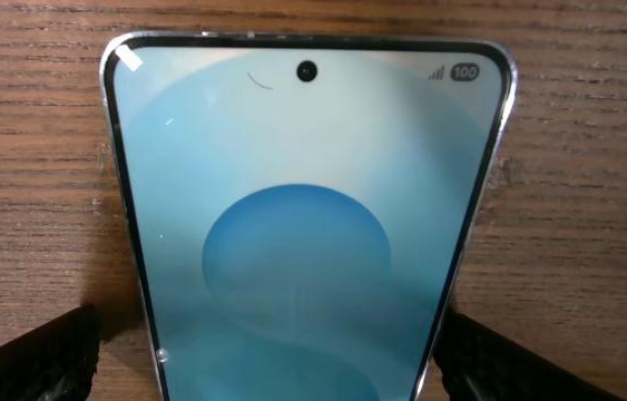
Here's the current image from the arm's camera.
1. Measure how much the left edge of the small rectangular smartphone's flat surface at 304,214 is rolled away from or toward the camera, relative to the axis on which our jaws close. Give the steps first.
Normal (right, down, forward): [0.10, 0.43, -0.90]
Line between the fingertips: [0.99, 0.01, 0.11]
Result: 0 degrees.
